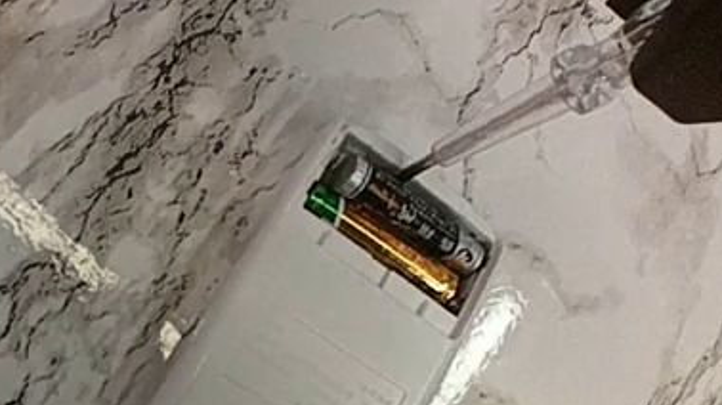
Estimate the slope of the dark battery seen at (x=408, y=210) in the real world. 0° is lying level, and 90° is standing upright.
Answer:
6°
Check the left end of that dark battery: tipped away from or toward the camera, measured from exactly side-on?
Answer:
Toward the camera
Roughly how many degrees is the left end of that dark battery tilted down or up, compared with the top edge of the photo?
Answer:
Up by 34°
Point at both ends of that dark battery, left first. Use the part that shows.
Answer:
(x=331, y=161) and (x=483, y=262)
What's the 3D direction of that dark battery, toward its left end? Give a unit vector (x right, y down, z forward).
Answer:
(-0.80, -0.50, -0.32)
